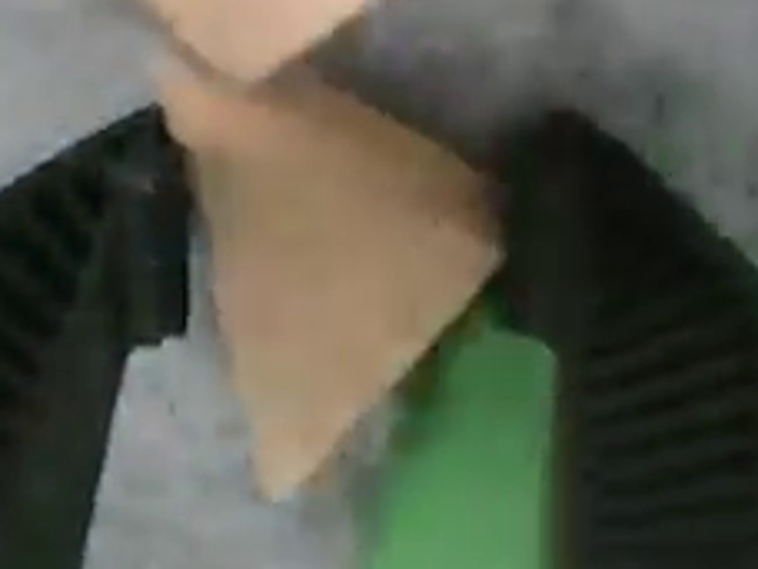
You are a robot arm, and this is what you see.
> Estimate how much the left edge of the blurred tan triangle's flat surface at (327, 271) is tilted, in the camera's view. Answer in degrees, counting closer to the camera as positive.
-2
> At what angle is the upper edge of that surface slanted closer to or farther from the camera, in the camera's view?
37° closer to the camera
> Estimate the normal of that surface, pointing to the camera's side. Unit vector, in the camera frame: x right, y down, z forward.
[0.00, 0.61, -0.79]
